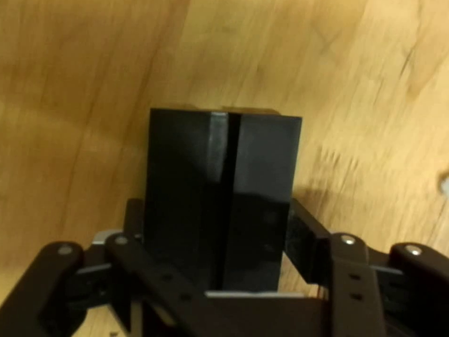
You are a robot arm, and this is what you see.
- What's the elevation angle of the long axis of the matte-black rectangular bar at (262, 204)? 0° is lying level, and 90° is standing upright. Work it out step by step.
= Ends: upper (274, 115); lower (249, 295)
Axis, lower to upper (right, down, forward): x=0.11, y=-0.98, z=-0.15
Up: x=0.24, y=0.19, z=-0.95
Result: 1°
